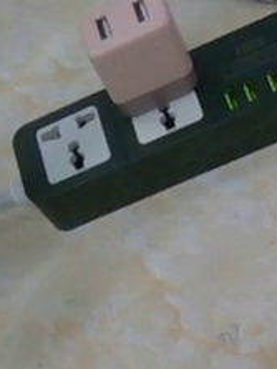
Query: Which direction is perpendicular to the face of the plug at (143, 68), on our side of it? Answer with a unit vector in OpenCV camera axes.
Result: (0.22, 0.77, -0.60)
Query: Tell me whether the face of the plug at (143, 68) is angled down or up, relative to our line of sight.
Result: Down.
